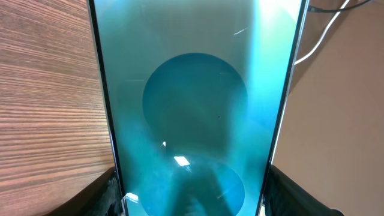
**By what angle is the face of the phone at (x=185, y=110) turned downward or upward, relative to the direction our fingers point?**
upward by 6°

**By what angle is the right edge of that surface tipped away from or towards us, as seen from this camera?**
away from us by 1°

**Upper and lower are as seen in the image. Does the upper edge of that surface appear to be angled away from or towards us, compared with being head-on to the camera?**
towards us

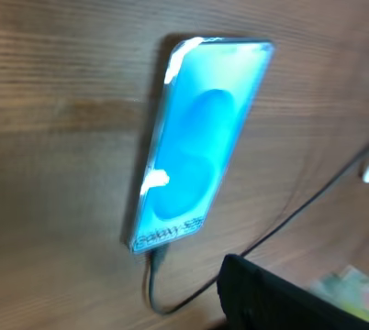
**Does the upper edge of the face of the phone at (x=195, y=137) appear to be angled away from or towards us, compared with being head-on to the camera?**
towards us

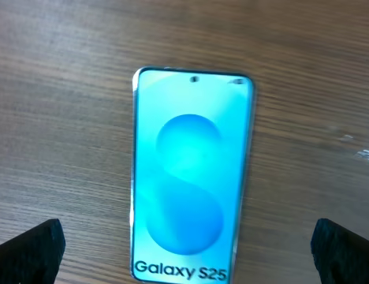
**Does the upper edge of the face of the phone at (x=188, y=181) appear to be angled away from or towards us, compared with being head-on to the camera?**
towards us

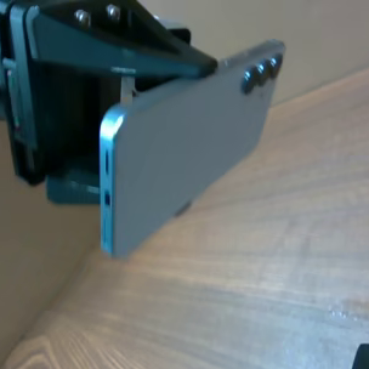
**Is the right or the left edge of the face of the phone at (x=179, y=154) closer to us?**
the left edge

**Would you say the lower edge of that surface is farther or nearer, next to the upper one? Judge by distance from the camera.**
farther

